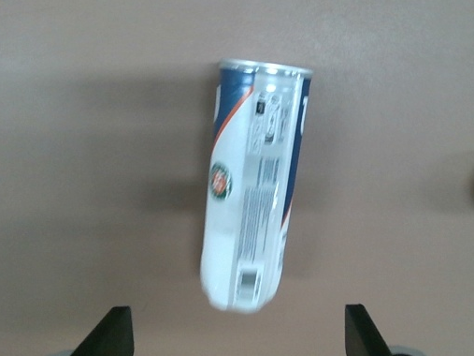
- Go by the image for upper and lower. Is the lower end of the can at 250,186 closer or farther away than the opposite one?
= farther away
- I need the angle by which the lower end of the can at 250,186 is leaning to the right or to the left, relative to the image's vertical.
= 5 degrees to the left
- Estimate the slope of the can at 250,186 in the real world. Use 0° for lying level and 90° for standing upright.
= 0 degrees
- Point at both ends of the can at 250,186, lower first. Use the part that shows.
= 239,312 and 261,62
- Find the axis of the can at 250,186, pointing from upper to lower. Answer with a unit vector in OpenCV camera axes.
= (-0.07, 0.95, 0.29)
